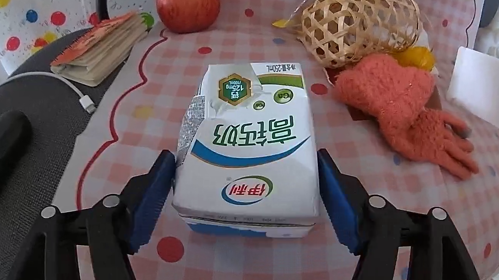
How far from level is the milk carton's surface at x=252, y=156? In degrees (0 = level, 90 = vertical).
7°
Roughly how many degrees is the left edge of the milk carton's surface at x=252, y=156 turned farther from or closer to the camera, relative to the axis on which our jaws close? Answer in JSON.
{"direction": "farther", "degrees": 6}
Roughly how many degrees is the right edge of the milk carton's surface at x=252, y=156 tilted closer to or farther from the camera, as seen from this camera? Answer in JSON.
{"direction": "closer", "degrees": 4}
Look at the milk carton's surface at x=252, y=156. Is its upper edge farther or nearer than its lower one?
Farther
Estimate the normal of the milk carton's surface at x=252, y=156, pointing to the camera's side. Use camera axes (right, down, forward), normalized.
[-0.08, -0.61, -0.79]
